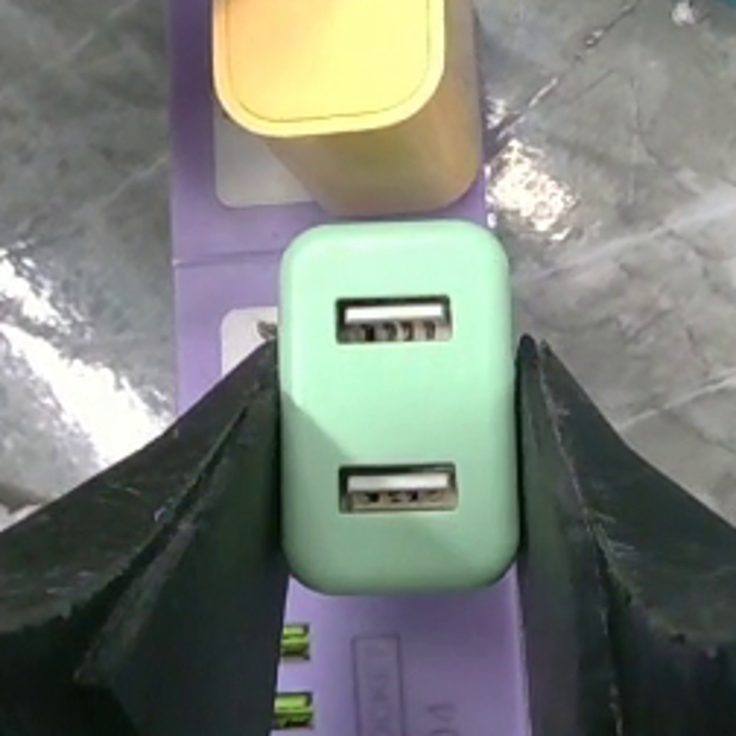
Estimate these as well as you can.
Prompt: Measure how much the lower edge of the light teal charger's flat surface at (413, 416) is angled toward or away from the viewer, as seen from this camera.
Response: Away from the viewer by 3°

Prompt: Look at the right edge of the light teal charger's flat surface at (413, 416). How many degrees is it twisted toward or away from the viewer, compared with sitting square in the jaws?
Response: Away from the viewer by 2°

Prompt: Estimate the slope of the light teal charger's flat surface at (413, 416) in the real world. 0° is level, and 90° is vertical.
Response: 6°

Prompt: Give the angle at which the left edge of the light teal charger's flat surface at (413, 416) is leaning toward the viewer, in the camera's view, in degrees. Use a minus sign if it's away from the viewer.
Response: -1

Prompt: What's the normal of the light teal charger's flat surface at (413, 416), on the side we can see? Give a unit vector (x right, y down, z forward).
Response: [-0.05, 0.00, -1.00]

